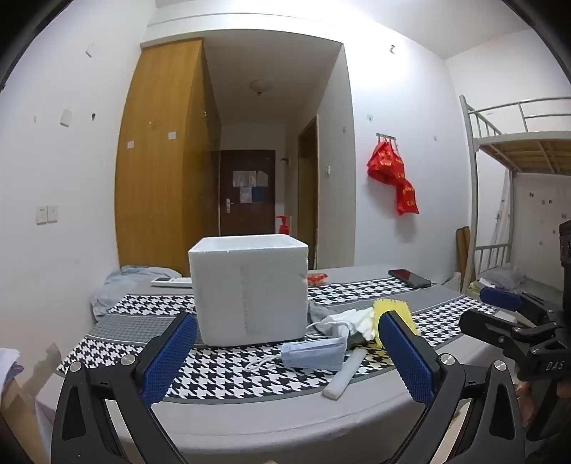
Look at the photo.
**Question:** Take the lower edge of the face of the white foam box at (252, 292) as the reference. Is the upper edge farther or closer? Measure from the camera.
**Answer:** Closer.

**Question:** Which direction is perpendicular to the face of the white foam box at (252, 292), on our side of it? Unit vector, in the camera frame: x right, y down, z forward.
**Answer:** (0.25, 0.09, -0.96)

